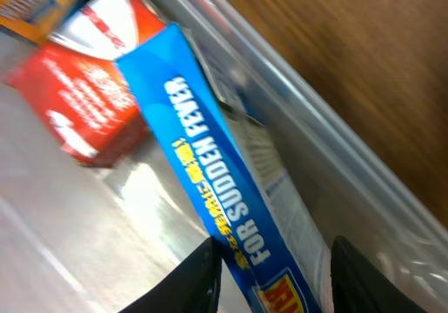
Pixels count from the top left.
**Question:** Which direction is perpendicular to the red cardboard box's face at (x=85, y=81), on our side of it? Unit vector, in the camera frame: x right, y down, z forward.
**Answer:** x=-0.16, y=-0.06, z=-0.99

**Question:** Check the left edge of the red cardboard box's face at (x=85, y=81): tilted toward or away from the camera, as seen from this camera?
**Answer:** Away.

